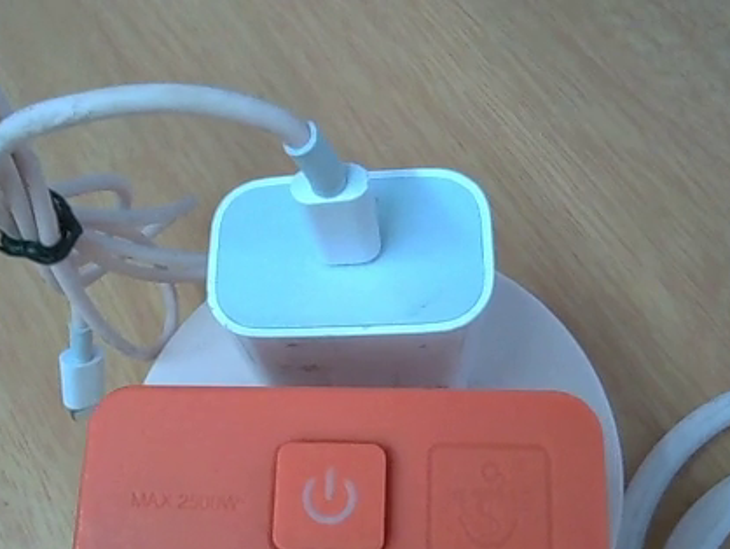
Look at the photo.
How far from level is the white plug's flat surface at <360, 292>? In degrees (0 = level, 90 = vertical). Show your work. Normal (right, down, forward): x=-0.04, y=-0.45, z=-0.89
Up: x=-0.06, y=-0.45, z=-0.89
Result: 1 deg
